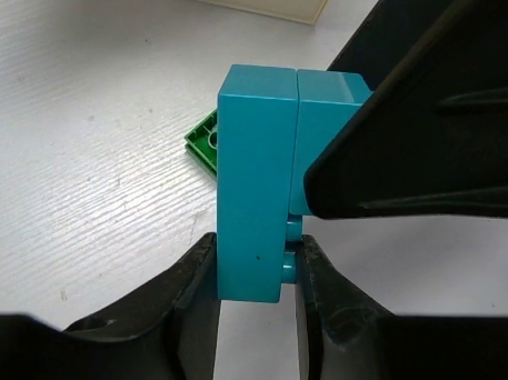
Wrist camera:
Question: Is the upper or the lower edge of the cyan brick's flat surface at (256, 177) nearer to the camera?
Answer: Upper

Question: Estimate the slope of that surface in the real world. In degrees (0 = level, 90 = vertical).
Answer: 41°

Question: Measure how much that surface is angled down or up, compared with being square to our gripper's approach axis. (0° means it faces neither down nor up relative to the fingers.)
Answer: Up by 21°

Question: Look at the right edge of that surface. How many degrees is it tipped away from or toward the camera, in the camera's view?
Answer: Toward by 5°

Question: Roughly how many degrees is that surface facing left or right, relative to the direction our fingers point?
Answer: Left by 2°

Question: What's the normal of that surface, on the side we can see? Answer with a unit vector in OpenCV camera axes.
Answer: x=-0.08, y=0.48, z=-0.87

